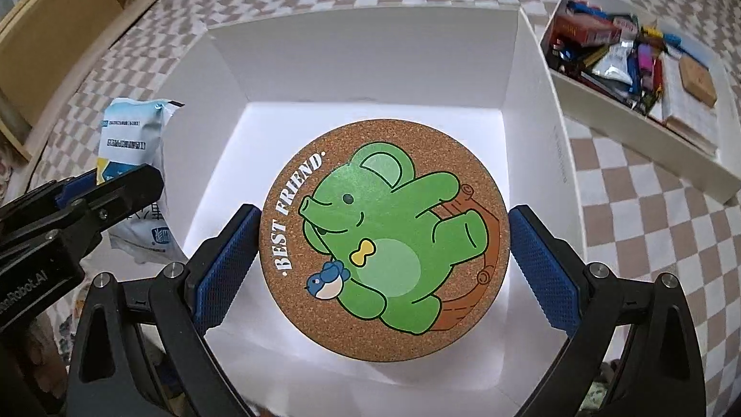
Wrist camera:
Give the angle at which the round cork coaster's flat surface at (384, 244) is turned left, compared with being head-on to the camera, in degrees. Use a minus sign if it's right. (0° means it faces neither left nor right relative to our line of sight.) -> 1
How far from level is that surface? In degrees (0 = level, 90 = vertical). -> 13°
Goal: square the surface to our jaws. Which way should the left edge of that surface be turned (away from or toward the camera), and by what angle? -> turn it 1° toward the camera
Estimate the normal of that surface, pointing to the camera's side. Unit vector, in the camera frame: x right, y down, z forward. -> [-0.06, -0.18, -0.98]
